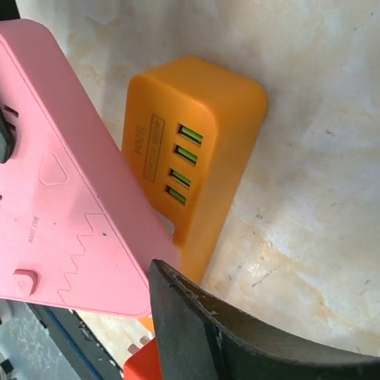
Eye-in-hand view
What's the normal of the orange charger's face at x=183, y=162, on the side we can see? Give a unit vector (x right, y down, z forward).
[-0.62, 0.40, -0.68]
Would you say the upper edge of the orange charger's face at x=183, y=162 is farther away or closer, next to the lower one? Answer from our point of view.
closer
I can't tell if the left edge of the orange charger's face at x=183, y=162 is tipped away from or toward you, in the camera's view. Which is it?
away
